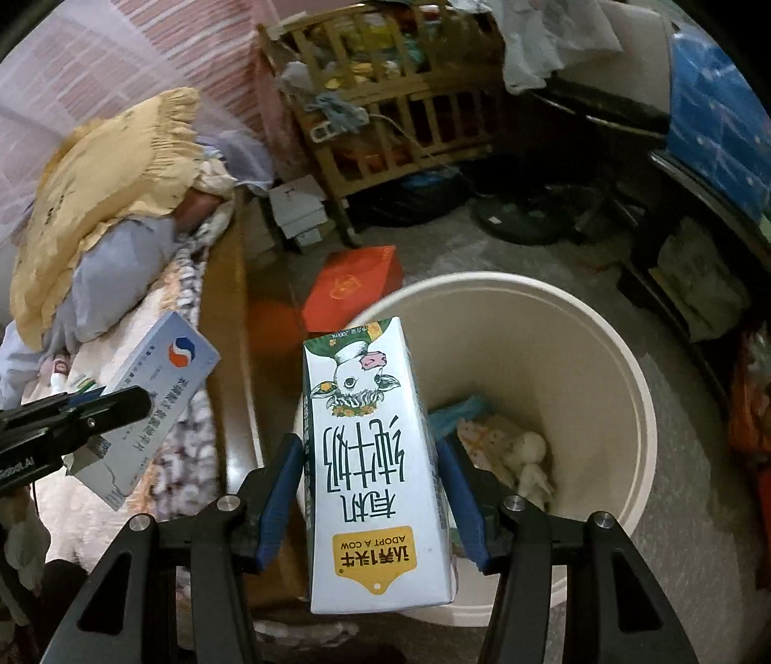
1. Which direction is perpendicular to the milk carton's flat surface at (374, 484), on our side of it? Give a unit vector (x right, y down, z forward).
[-0.17, -0.63, -0.76]
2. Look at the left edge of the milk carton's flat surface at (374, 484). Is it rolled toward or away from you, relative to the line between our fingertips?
Away.
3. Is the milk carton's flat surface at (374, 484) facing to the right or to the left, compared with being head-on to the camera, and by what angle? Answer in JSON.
{"direction": "left", "degrees": 11}
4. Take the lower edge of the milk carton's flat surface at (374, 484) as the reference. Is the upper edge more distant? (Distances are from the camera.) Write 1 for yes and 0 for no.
1
